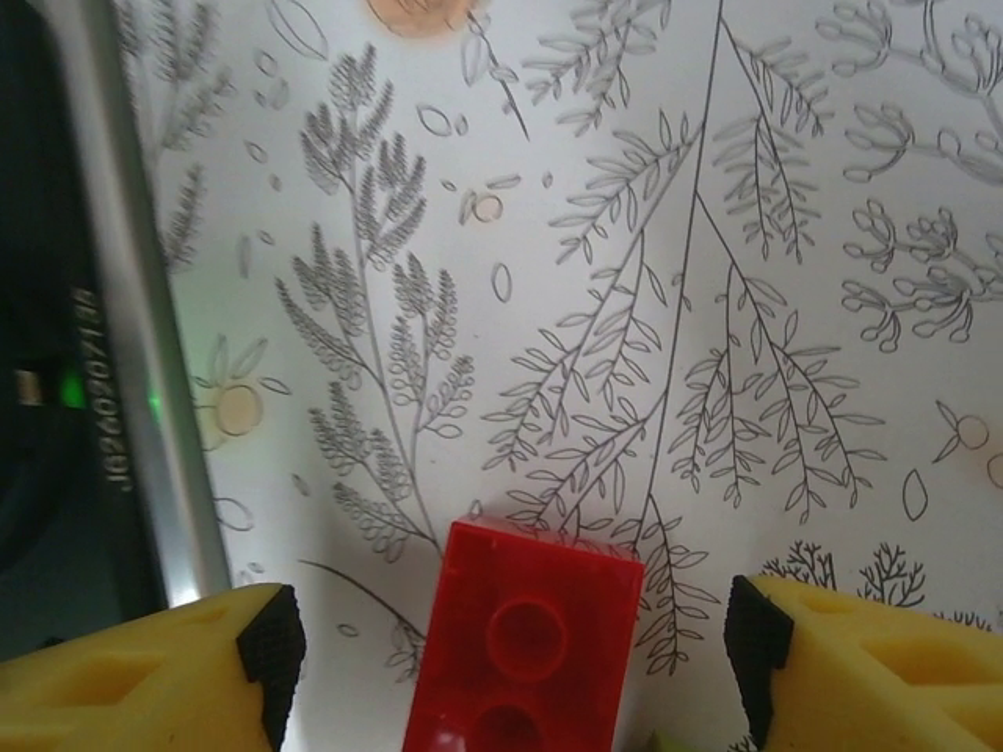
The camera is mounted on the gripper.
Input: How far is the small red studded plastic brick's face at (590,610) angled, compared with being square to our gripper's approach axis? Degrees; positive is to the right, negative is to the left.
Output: -7
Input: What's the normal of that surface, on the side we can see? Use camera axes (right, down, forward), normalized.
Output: x=-0.12, y=0.00, z=-0.99
